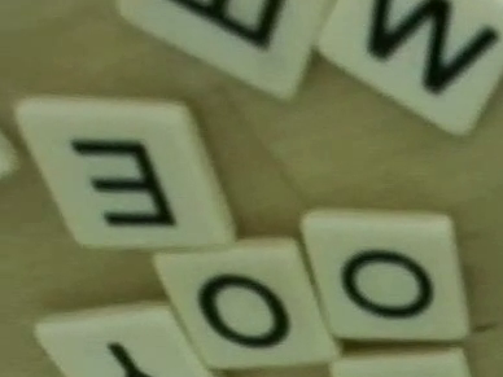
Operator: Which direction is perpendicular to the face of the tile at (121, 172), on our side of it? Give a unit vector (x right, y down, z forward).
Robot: x=-0.34, y=0.43, z=-0.84
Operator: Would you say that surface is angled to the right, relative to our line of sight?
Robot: No
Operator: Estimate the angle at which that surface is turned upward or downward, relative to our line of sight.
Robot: 28° downward
